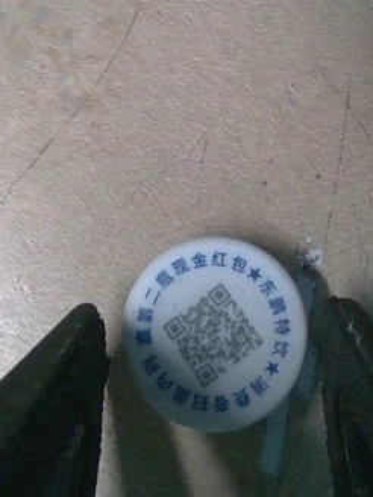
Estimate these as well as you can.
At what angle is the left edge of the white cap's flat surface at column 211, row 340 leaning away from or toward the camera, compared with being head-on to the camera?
3° away
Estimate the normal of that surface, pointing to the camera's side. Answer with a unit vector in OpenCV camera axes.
x=-0.10, y=-0.08, z=-0.99
